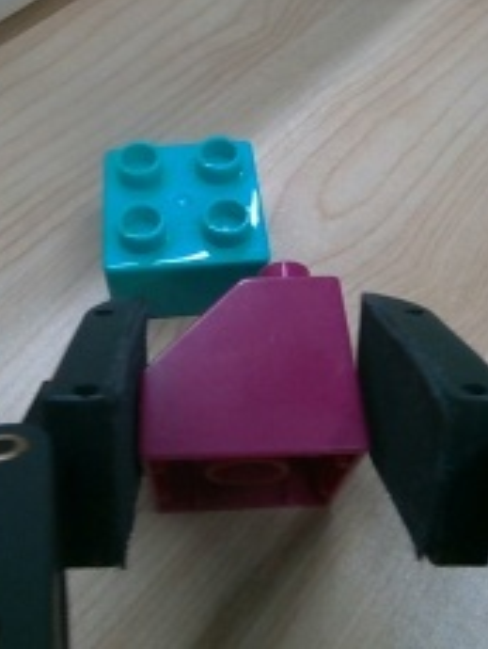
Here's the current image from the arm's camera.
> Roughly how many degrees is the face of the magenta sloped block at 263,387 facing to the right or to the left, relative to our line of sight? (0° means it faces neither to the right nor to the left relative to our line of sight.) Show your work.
Normal (right, down, forward): x=0.03, y=-0.53, z=-0.85
Result: 4 deg right
